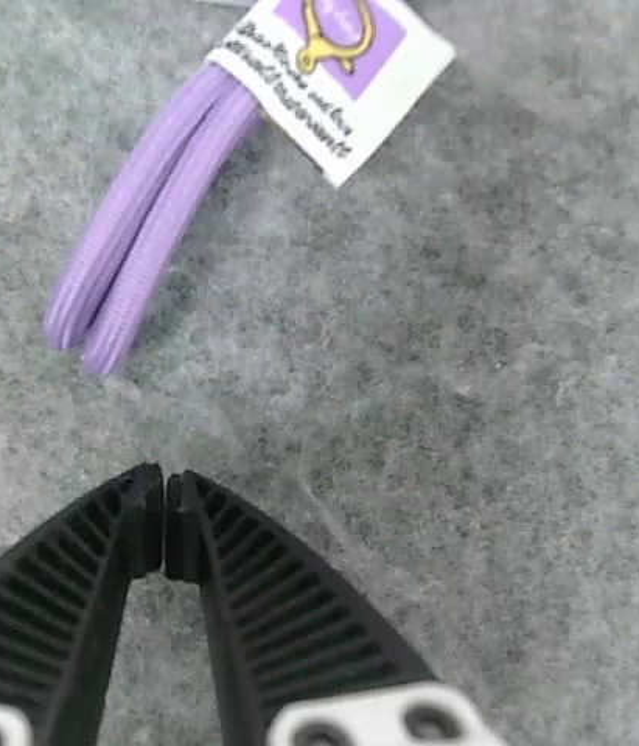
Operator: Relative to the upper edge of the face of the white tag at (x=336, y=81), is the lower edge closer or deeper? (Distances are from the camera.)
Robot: Closer.
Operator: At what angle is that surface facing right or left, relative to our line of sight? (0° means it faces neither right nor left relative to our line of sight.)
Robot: 18° right.
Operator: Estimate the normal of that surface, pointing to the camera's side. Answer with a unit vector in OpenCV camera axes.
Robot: (0.27, -0.07, -0.96)
